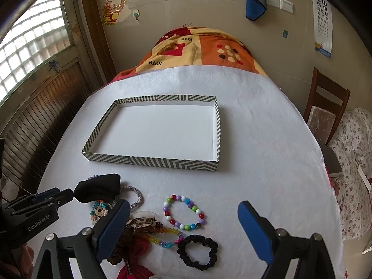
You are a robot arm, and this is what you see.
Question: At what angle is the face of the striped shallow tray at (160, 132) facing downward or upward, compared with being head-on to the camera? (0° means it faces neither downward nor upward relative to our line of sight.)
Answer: 45° upward.

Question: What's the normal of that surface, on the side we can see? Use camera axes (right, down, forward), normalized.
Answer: x=-0.05, y=-0.66, z=-0.75

